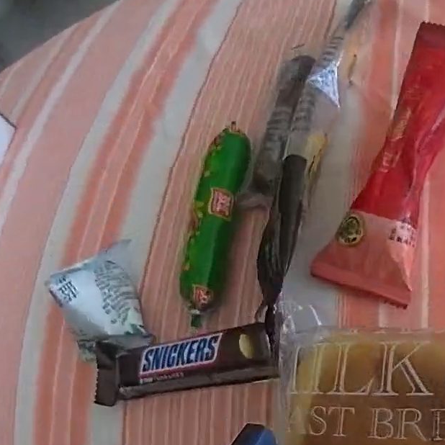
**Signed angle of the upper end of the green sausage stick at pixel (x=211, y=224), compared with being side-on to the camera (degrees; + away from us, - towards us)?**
22

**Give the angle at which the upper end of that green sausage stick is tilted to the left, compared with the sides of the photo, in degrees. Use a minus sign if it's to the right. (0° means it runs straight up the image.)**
-11

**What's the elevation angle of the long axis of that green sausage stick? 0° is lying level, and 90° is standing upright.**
4°

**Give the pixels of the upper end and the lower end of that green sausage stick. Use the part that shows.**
(x=236, y=123) and (x=195, y=327)

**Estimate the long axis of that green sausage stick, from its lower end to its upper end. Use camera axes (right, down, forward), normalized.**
x=0.17, y=-0.92, z=0.37

